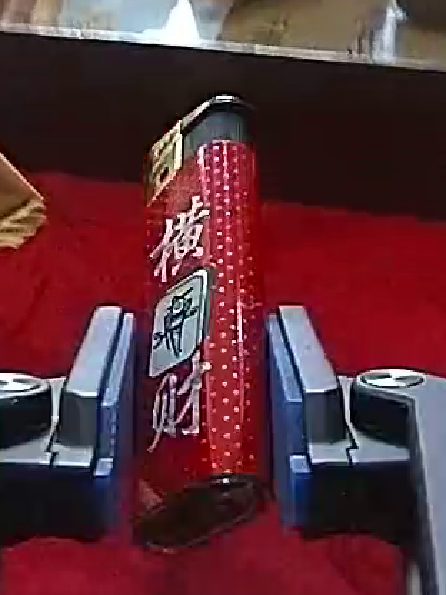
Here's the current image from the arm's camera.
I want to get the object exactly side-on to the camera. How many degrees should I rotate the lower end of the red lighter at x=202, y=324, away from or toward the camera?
Turn it 49 degrees away from the camera.
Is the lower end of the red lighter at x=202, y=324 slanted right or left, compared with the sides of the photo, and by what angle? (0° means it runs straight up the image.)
1 degree right.
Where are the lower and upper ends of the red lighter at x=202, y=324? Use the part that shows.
x=207, y=549 and x=197, y=97
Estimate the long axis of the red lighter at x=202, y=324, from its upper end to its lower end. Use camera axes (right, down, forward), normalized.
x=0.03, y=0.68, z=-0.74
